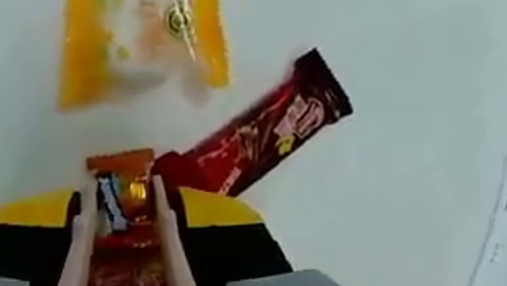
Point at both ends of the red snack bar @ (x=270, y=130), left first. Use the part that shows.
(x=200, y=179) and (x=336, y=75)
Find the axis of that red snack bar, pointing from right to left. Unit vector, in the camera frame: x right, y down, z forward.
(-0.77, 0.56, -0.29)
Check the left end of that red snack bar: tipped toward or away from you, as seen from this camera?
Toward.
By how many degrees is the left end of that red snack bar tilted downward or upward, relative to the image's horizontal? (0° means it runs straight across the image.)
38 degrees down.
